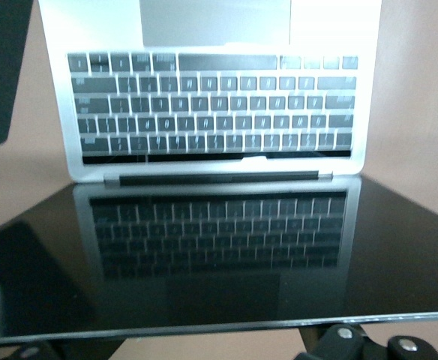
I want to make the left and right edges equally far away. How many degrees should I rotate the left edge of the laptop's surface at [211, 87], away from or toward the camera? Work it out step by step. Normal (right, down, forward): [0.03, 0.26, -0.97]
Result: 0 deg
